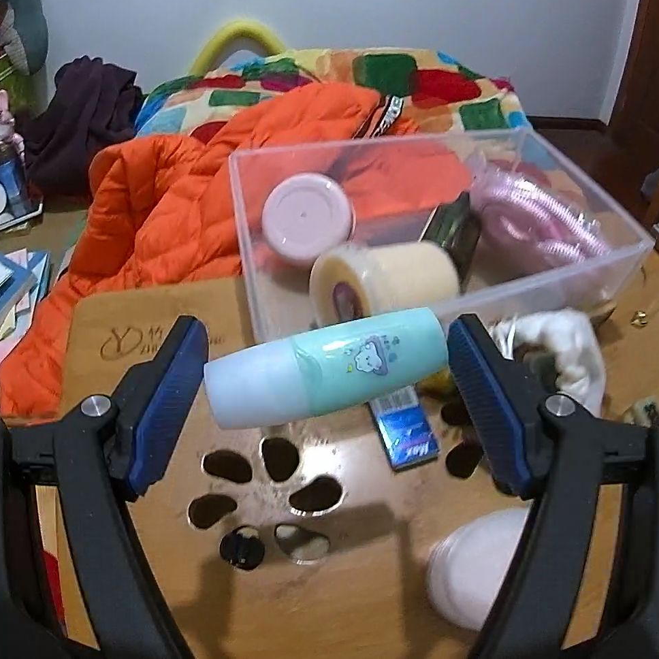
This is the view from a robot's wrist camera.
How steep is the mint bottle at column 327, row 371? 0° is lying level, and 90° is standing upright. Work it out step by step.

Ends: right column 443, row 328; left column 209, row 405
Axis, left to right (right, down, forward): [0.93, -0.30, 0.20]
Up: [0.03, -0.58, -0.81]
Result: 2°.

